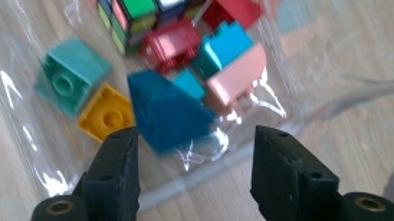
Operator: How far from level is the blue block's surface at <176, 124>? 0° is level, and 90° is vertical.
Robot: 28 degrees
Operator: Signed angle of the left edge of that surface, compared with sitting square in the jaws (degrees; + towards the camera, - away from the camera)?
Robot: 17
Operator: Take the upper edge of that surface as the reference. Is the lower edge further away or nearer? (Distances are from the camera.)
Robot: Further away
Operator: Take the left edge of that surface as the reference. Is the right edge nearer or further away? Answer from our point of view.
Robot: Further away
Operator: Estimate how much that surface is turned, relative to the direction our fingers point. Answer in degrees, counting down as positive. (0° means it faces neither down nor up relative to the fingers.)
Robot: 6
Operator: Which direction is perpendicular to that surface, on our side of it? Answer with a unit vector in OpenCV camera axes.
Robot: (0.37, 0.34, -0.86)
